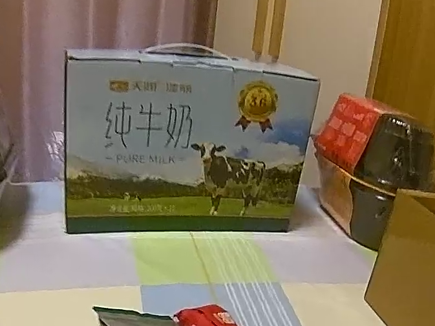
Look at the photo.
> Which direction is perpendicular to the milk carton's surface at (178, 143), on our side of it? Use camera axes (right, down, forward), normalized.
(0.29, 0.33, -0.90)
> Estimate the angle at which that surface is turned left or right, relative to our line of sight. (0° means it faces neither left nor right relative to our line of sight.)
Right by 13°
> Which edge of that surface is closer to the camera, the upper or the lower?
The upper edge
